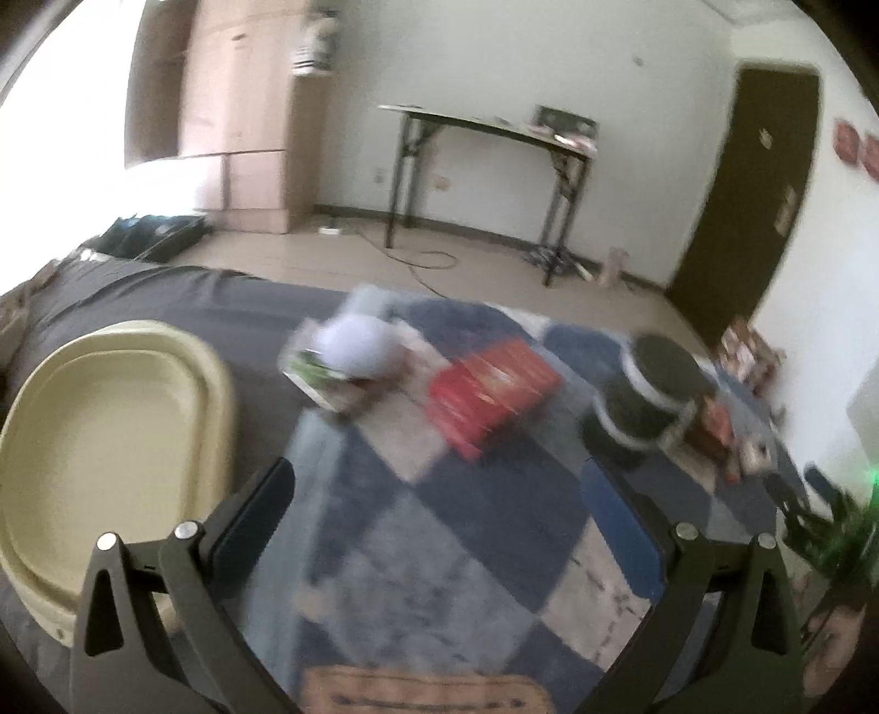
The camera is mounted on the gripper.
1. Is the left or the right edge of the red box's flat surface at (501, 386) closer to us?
Left
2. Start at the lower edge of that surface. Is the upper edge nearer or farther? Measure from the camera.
Farther
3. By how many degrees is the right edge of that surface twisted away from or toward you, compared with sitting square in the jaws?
Away by 8 degrees
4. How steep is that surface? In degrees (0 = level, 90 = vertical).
1 degree
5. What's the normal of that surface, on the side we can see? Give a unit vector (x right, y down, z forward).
x=0.15, y=-0.72, z=-0.68
